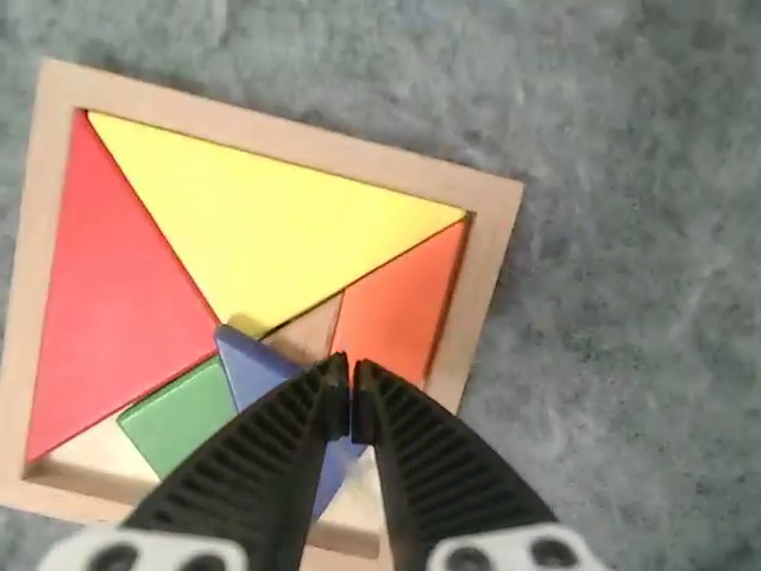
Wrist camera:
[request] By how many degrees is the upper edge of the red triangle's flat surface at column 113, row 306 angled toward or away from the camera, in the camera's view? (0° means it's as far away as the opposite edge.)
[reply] Toward the camera by 14°.
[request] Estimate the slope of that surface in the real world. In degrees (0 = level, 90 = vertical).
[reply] 0°.
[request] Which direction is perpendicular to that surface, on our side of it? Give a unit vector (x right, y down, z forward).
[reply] (-0.03, 0.17, -0.98)
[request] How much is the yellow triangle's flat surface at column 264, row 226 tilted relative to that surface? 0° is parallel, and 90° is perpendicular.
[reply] 0°.
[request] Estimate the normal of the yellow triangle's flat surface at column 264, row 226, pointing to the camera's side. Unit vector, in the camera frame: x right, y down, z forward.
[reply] (-0.02, 0.17, -0.98)
